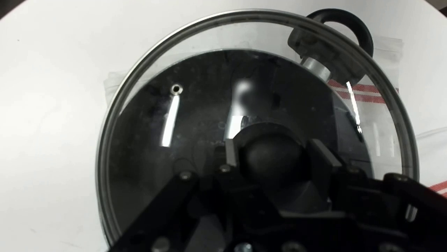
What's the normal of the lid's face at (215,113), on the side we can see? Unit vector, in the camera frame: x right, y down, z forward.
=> [0.08, -0.08, -0.99]
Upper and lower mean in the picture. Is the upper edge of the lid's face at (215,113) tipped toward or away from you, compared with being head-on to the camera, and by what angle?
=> away by 7°
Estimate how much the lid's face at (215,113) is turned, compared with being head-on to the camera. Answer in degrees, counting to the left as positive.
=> -3
